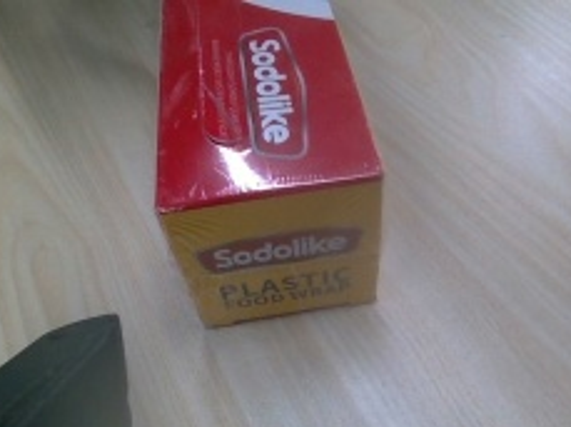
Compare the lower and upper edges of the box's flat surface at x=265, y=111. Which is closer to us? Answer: lower
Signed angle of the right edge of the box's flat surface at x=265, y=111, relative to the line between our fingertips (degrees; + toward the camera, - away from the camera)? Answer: 3
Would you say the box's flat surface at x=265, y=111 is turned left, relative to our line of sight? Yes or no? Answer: yes
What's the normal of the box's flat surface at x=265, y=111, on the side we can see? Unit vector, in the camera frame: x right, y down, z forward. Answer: [-0.12, -0.64, -0.76]
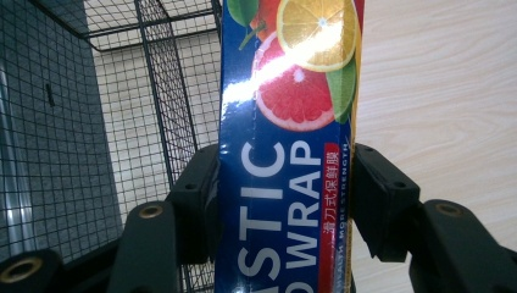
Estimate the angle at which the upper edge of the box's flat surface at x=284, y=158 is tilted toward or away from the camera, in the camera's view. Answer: 0°
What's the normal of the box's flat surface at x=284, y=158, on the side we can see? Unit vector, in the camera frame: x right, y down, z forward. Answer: [-0.10, -0.04, -0.99]
